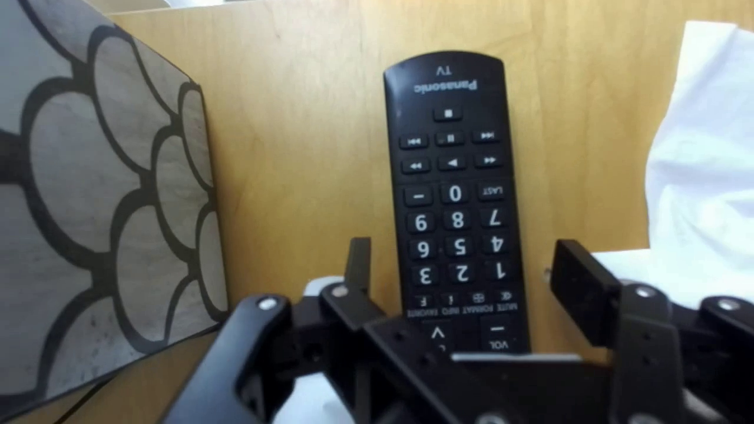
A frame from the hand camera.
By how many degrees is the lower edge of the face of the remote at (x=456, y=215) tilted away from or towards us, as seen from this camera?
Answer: towards us by 3 degrees
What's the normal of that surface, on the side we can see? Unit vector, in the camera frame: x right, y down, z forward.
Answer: (-0.04, -0.06, -1.00)
